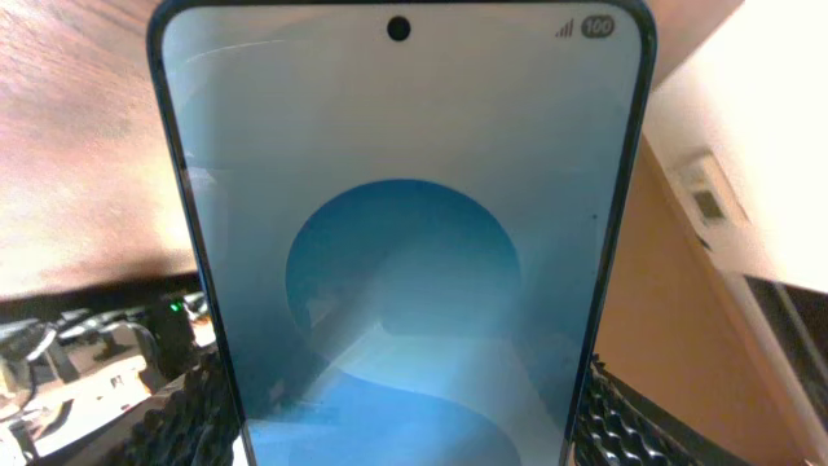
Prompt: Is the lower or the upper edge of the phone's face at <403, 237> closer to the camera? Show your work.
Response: Normal (right, down, forward): x=-0.01, y=0.39, z=-0.92
Result: Upper

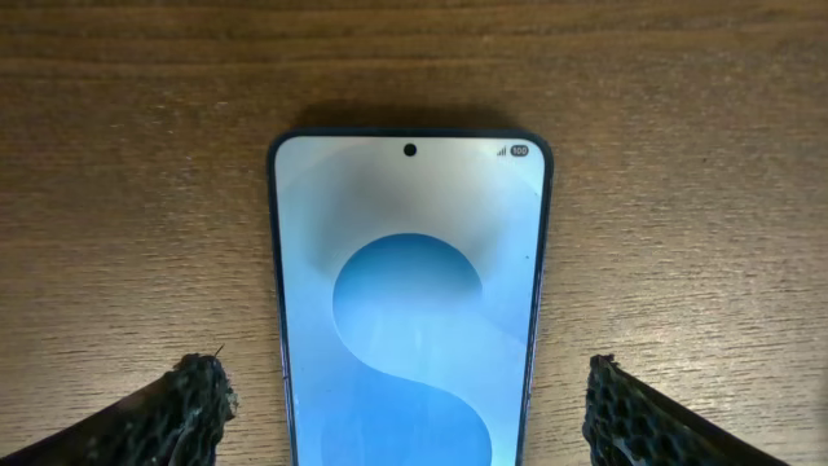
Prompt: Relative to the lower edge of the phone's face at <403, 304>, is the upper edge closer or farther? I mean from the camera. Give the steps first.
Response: Normal (right, down, forward): x=0.00, y=0.24, z=-0.97
Result: Closer

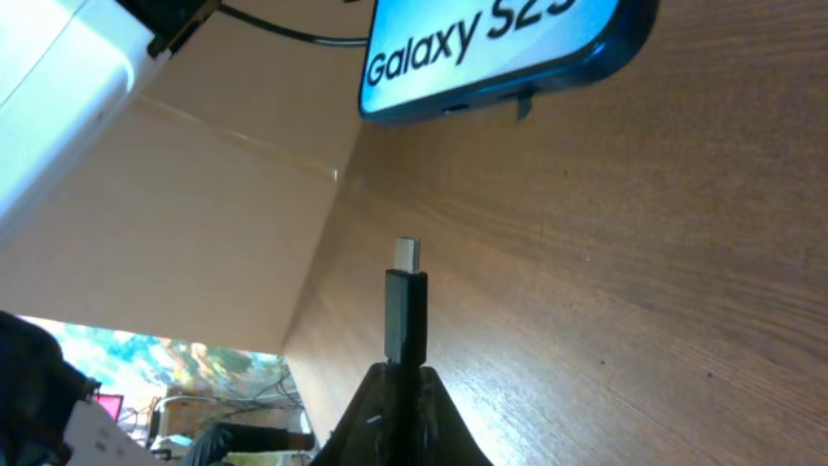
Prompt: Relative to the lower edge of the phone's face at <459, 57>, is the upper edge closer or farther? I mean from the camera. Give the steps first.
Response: Normal (right, down, forward): x=-0.76, y=-0.15, z=-0.63
Result: Farther

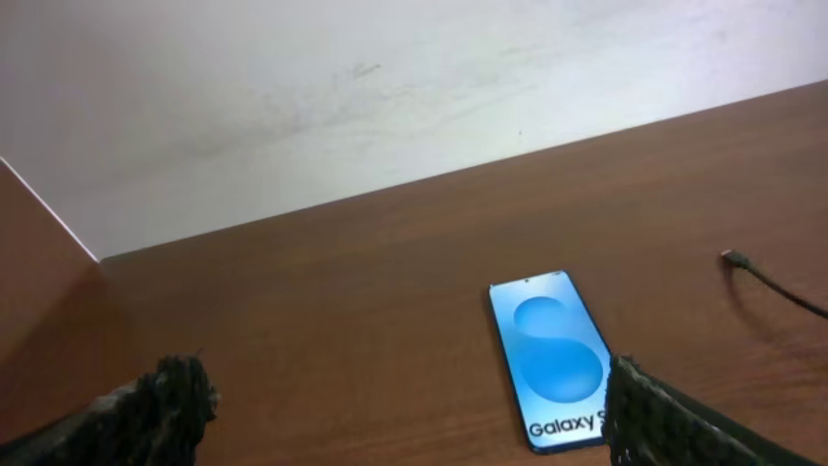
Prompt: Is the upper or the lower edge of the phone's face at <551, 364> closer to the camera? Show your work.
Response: Normal (right, down, forward): x=-0.26, y=-0.80, z=-0.54
Result: Lower

